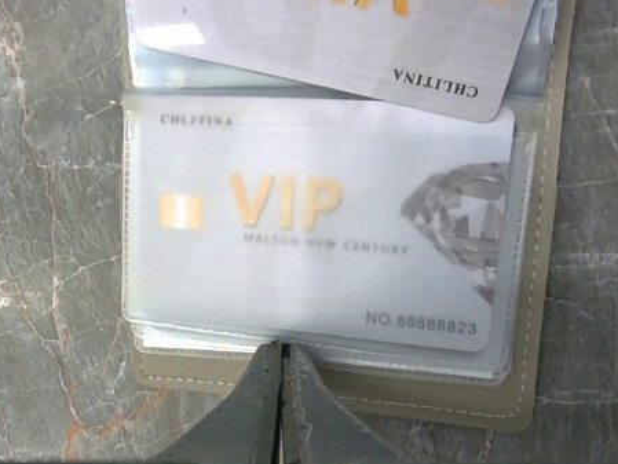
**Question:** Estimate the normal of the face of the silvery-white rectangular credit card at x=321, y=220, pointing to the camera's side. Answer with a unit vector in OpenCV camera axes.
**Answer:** [-0.18, 0.09, -0.98]

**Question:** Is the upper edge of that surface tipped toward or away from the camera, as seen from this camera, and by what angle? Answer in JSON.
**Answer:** {"direction": "toward", "degrees": 4}

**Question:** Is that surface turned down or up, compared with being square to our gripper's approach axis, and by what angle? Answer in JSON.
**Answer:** {"direction": "up", "degrees": 40}

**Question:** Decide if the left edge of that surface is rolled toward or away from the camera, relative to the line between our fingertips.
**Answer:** Away.

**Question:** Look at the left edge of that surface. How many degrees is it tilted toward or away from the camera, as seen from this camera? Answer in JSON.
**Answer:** {"direction": "away", "degrees": 9}

